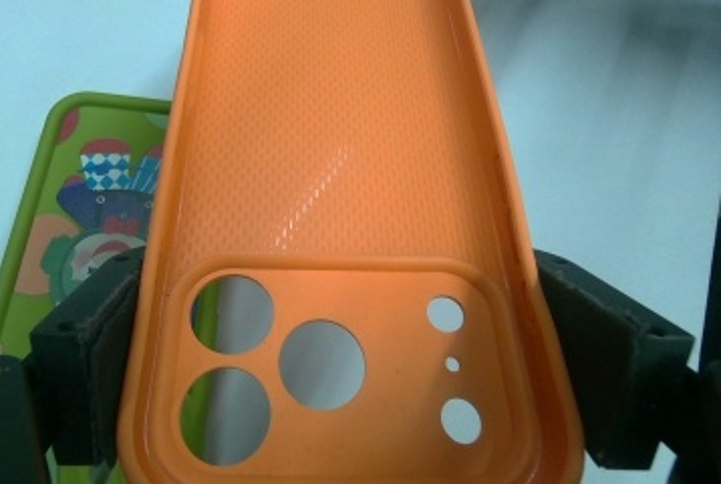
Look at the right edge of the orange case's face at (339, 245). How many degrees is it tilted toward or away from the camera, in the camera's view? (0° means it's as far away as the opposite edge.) away by 7°
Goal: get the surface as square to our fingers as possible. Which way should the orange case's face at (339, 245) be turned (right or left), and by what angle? turn it left by 1°
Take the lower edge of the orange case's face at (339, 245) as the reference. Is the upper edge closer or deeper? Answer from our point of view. deeper
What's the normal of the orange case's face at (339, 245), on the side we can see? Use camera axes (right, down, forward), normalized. (0.15, -0.43, -0.89)
